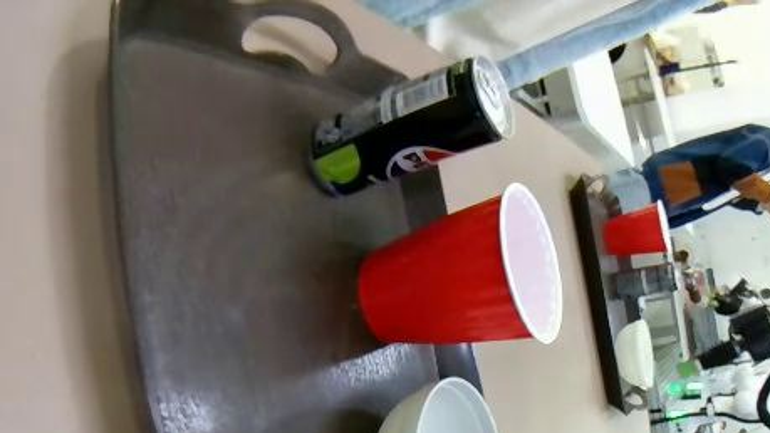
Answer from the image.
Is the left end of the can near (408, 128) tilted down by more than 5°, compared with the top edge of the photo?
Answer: Yes
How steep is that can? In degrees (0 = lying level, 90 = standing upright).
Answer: 85°
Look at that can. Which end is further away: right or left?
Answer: Left
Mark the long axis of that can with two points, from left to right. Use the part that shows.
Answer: (311, 169) and (508, 93)
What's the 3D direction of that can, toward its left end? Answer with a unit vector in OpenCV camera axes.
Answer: x=-0.85, y=0.29, z=0.44
